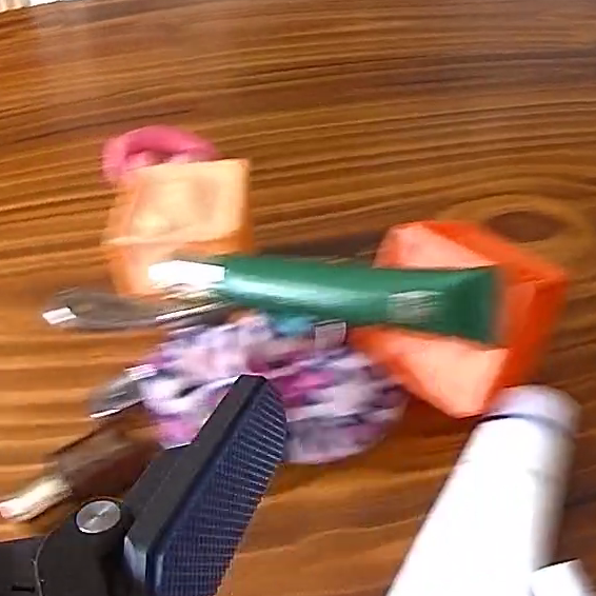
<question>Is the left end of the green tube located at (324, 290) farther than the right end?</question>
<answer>Yes.</answer>
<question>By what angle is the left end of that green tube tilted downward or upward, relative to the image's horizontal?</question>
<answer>Up by 6 deg.</answer>
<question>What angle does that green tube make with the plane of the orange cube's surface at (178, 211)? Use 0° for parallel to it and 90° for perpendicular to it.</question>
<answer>6 deg.</answer>
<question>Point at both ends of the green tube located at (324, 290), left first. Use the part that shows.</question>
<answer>(151, 268) and (500, 307)</answer>
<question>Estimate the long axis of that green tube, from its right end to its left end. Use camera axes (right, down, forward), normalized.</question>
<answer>[-0.92, -0.10, 0.37]</answer>
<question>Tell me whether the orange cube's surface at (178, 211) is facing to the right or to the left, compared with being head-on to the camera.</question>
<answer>Left.</answer>
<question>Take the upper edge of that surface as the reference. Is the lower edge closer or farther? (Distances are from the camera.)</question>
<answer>Closer.</answer>
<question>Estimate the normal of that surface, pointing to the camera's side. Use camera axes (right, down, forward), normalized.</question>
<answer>[-0.10, -0.67, -0.74]</answer>
